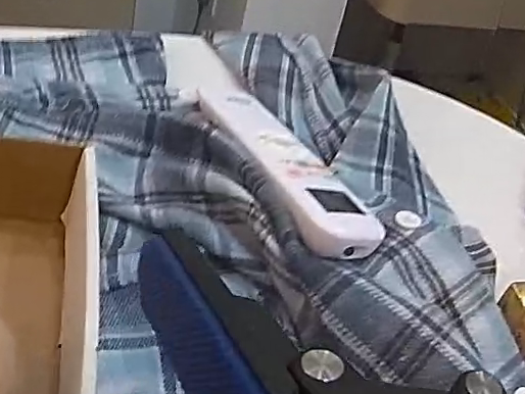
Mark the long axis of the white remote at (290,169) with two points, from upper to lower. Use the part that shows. (211,81) and (365,259)
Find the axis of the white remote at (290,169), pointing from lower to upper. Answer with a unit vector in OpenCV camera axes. [-0.44, -0.55, 0.71]
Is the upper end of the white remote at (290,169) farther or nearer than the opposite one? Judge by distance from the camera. farther
